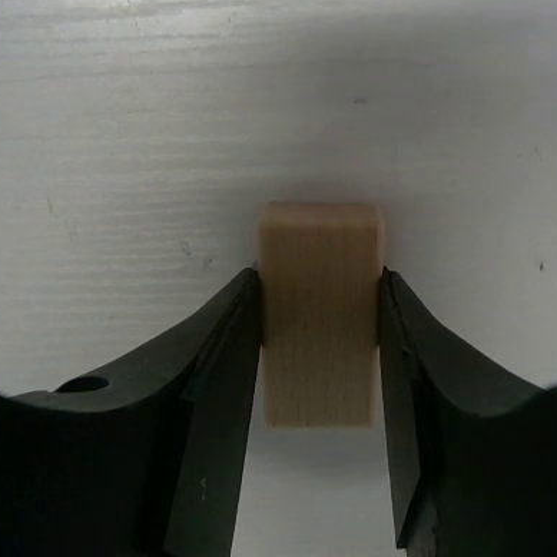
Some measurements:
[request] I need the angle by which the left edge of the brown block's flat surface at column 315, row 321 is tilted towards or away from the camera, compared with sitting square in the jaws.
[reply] Towards by 1°.
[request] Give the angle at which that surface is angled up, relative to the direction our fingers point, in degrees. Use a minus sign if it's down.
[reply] 38
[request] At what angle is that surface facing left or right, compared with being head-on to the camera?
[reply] Left by 2°.
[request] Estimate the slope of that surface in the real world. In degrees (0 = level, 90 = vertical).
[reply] 7°.
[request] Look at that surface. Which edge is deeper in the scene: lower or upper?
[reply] Lower.
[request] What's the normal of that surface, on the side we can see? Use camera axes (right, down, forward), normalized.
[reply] (-0.09, 0.32, -0.94)
